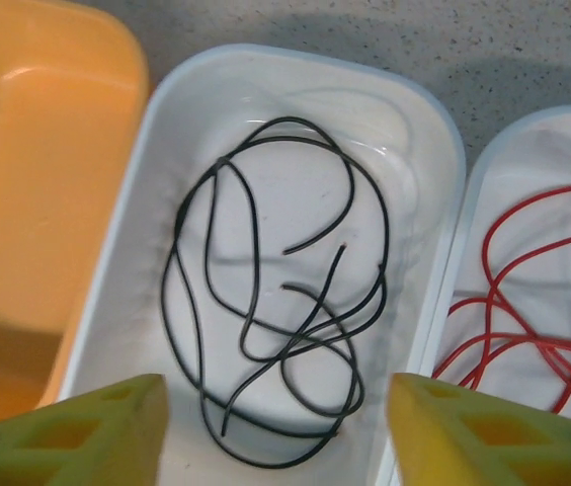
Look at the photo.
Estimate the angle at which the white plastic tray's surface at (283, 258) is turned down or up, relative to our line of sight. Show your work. Normal (right, down, forward): x=-0.09, y=-0.11, z=-0.99
Result: 4° up
